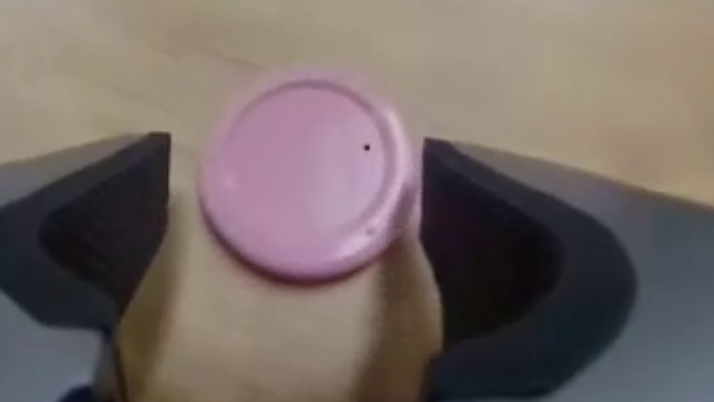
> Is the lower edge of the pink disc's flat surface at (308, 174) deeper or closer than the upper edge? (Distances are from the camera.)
closer
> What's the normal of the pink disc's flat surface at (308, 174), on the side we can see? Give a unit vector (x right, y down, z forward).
(0.09, -0.19, -0.98)
